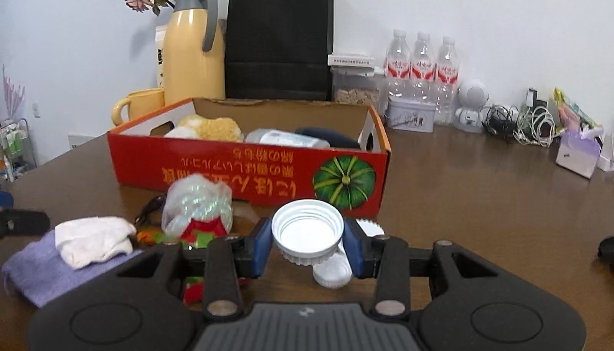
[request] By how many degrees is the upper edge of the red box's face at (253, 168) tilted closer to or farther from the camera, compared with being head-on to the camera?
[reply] Closer to the camera by 28 degrees
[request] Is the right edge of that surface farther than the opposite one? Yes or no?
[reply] No
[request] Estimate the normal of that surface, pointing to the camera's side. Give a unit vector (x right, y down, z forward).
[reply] x=-0.14, y=0.47, z=-0.87
